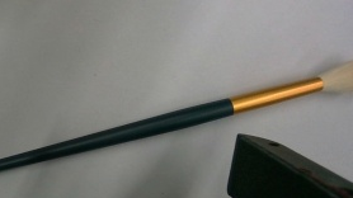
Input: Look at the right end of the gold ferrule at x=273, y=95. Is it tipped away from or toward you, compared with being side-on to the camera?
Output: away
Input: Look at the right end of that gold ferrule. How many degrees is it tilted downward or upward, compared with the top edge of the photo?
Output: up by 15°
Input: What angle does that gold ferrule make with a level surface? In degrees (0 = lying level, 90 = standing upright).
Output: 1°
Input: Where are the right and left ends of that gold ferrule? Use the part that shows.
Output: x=323, y=82 and x=232, y=106
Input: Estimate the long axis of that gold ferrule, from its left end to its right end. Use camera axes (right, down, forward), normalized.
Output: (0.94, -0.25, 0.24)
